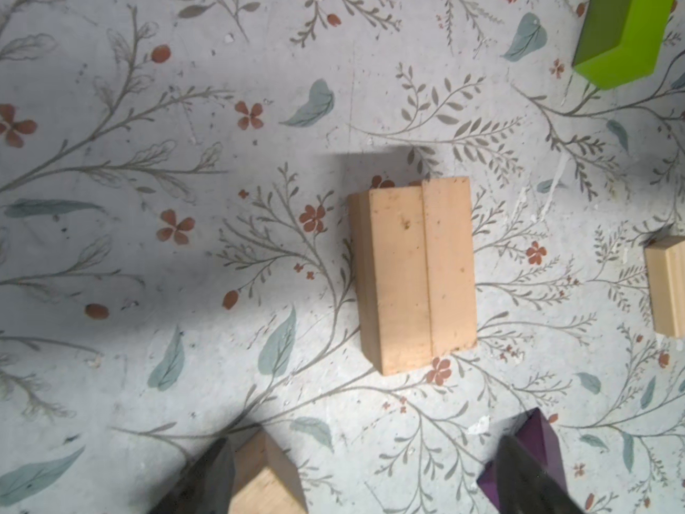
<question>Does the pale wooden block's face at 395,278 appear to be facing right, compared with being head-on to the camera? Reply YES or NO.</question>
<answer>YES</answer>
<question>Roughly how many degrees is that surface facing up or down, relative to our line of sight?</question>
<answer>8 deg down</answer>
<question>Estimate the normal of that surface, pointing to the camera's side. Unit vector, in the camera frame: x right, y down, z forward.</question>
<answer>[0.28, 0.07, -0.96]</answer>
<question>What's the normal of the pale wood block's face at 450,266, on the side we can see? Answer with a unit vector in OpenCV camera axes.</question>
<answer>[0.27, 0.07, -0.96]</answer>
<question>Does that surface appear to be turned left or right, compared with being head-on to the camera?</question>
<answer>right</answer>
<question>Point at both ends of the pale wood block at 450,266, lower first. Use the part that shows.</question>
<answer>456,356 and 444,178</answer>
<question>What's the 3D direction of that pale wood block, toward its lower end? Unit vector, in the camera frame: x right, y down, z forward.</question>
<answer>[0.10, 0.99, 0.10]</answer>
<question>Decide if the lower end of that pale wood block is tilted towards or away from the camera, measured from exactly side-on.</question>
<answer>away from the camera</answer>
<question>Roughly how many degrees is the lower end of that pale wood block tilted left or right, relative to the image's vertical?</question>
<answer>4 deg right</answer>
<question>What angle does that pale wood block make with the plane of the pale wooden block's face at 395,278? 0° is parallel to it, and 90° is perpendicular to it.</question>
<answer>0 deg</answer>
